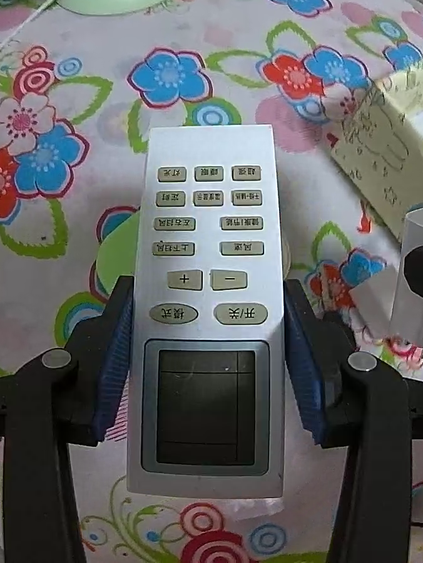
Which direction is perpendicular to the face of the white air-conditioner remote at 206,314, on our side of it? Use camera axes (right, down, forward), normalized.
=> (-0.04, -0.21, -0.98)
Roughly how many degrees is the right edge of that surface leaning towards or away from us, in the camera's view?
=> Towards by 3°
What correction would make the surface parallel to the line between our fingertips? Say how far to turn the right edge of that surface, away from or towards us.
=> Turn it away from us by 4°
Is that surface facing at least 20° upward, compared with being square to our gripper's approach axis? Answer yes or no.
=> Yes
